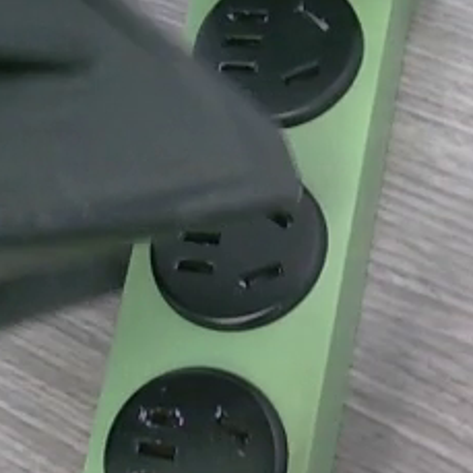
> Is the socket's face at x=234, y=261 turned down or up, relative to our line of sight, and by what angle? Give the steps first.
Normal (right, down, forward): x=-0.21, y=-0.43, z=-0.88
Result: Up by 25°
